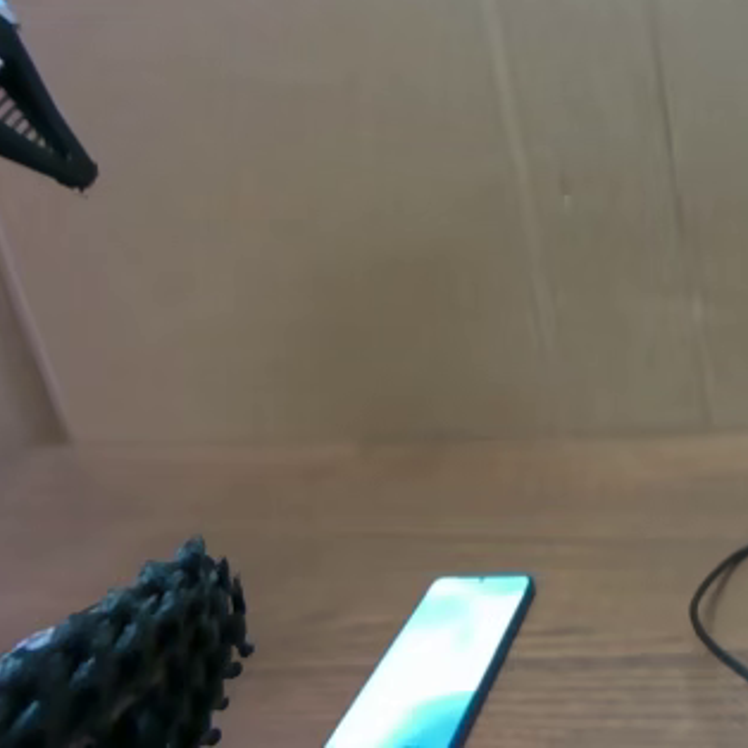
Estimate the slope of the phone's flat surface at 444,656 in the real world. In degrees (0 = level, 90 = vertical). 1 degree
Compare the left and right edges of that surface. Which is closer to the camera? the right edge
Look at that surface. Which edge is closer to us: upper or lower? the lower edge
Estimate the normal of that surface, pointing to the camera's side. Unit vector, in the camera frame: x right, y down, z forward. (-0.29, -0.91, -0.29)
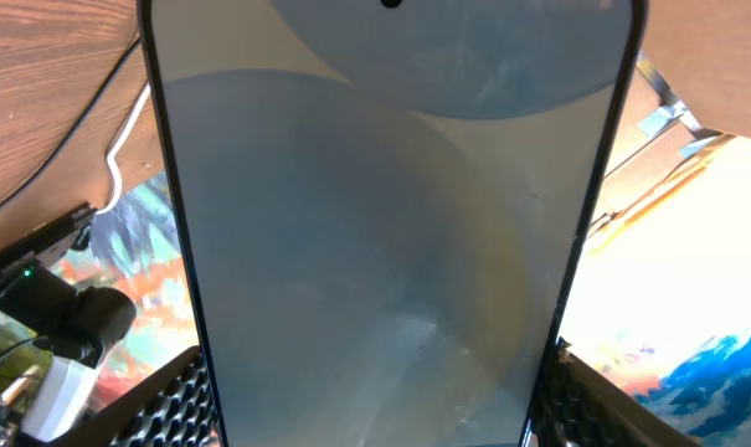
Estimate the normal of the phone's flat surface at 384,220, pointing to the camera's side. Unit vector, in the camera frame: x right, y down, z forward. (-0.02, 0.38, -0.93)
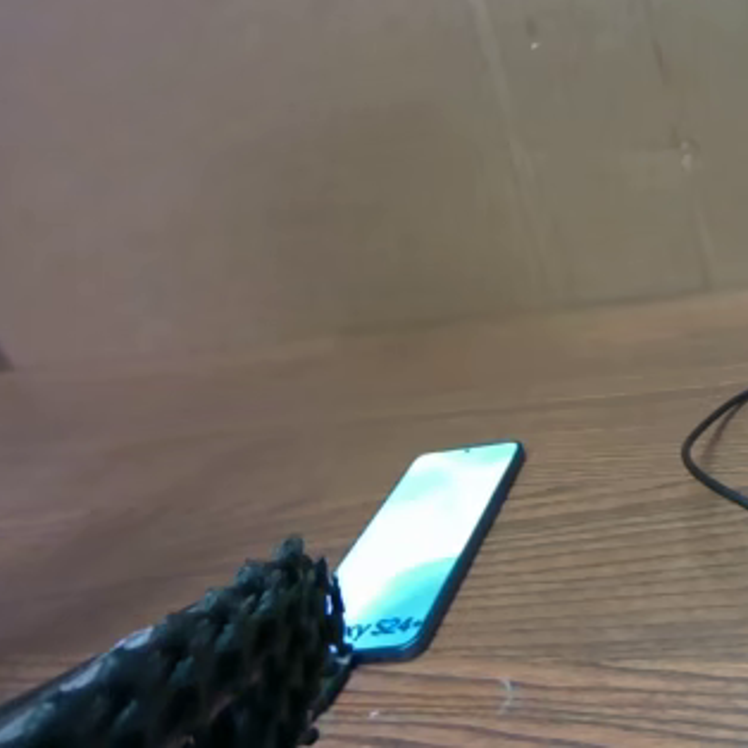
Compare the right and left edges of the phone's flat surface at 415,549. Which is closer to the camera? the right edge
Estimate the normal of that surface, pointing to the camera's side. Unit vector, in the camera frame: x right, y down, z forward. (-0.40, -0.85, -0.35)
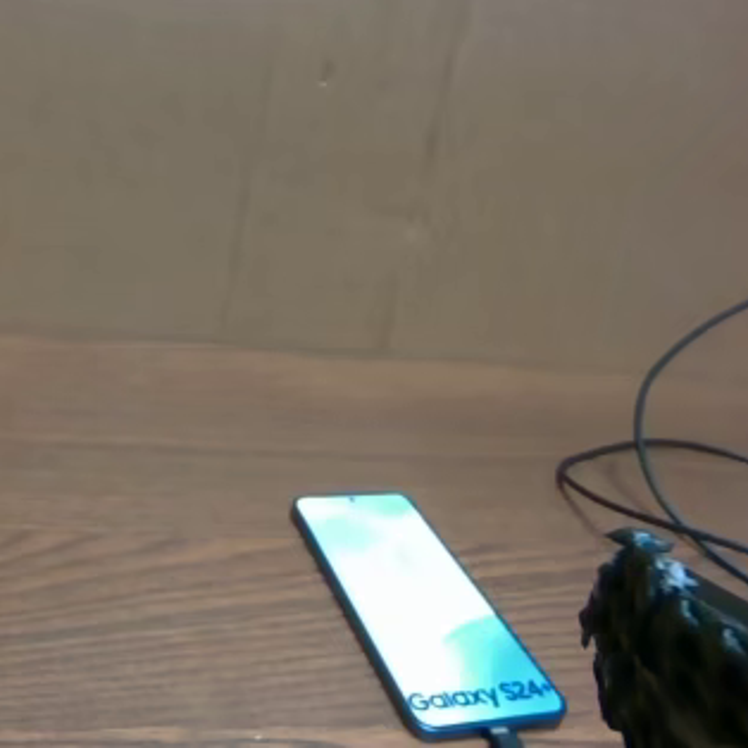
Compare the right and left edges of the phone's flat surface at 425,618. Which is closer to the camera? the left edge
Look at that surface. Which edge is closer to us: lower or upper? the lower edge
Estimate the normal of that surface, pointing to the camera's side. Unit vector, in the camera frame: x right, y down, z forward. (0.21, -0.88, -0.42)
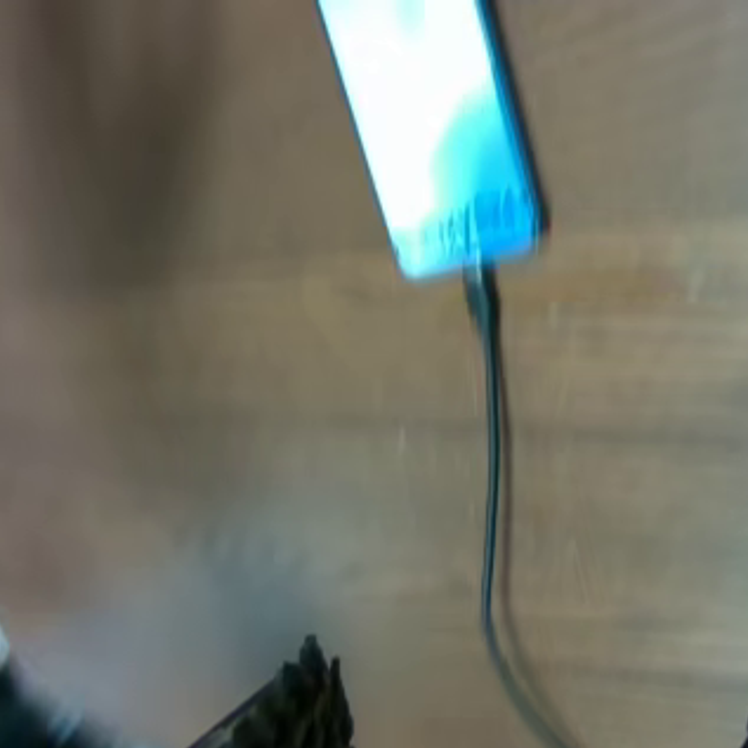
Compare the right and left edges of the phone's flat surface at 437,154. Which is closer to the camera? the right edge
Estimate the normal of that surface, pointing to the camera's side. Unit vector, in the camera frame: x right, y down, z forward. (-0.71, 0.32, -0.63)
